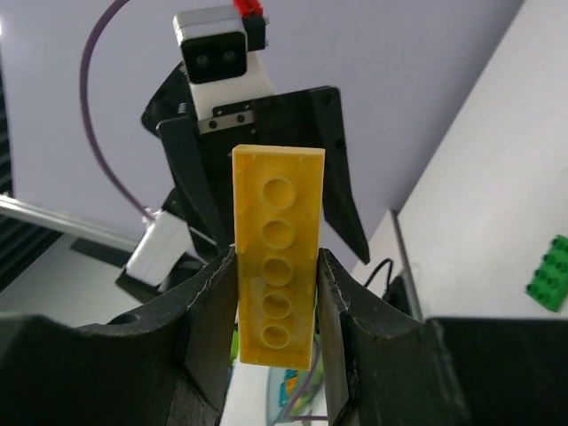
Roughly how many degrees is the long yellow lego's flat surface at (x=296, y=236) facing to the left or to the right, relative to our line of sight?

left by 4 deg

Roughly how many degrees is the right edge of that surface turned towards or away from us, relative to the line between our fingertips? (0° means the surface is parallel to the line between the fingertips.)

towards by 4 deg

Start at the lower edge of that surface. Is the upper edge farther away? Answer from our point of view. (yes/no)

no

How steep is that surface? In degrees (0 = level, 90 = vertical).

87 deg

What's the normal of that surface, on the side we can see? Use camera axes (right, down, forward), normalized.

[-0.10, 0.32, -0.94]

